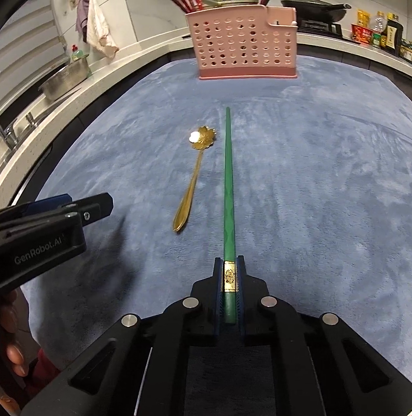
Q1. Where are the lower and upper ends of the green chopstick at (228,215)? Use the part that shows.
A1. (230,323) and (227,107)

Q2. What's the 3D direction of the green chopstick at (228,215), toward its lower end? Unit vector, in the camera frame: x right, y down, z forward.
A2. x=-0.06, y=0.81, z=-0.58

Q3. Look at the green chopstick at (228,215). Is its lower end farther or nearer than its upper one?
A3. Nearer

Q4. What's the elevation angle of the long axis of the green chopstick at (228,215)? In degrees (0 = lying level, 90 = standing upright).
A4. 2°

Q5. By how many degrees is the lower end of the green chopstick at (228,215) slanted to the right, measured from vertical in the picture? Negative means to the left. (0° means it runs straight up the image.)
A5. 1

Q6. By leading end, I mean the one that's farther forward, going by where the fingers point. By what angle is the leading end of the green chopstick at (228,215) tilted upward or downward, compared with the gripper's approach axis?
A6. 41° up

